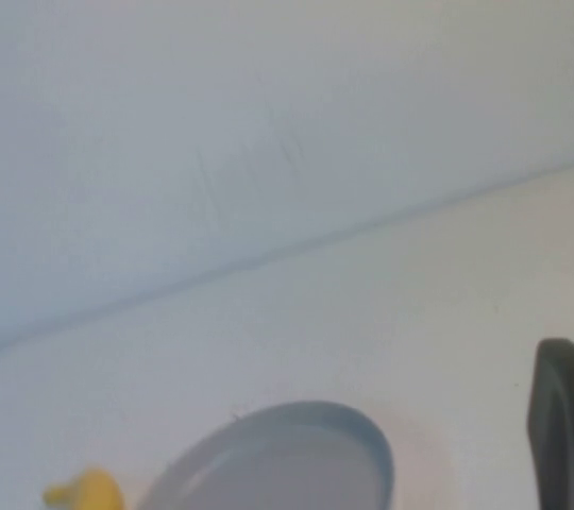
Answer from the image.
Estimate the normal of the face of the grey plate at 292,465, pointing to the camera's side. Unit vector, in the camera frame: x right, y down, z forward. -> [-0.37, -0.82, -0.43]
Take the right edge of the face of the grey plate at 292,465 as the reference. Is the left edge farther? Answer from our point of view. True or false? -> True
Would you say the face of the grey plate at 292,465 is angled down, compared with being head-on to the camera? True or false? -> False
